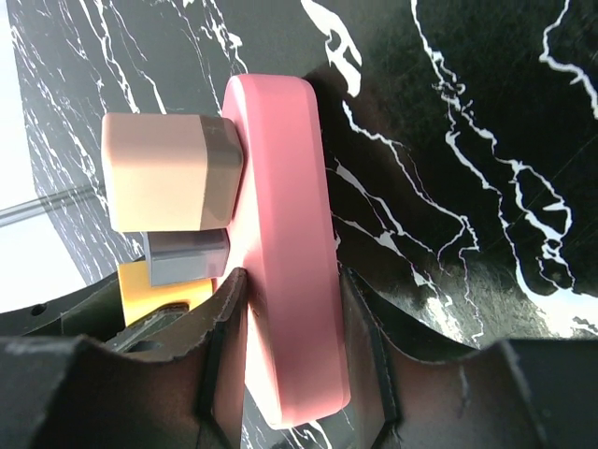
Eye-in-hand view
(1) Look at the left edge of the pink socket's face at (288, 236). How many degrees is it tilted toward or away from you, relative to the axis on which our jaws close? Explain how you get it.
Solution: Normal (right, down, forward): x=0.24, y=-0.02, z=-0.97
Line between the fingertips: x=1.00, y=-0.01, z=-0.01
Result: 14° toward
